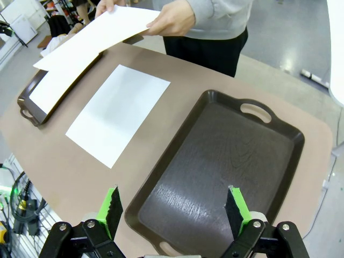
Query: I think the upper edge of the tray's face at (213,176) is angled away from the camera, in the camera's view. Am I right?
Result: yes
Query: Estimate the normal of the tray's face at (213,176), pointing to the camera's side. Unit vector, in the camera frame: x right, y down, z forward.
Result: x=-0.16, y=-0.43, z=-0.89
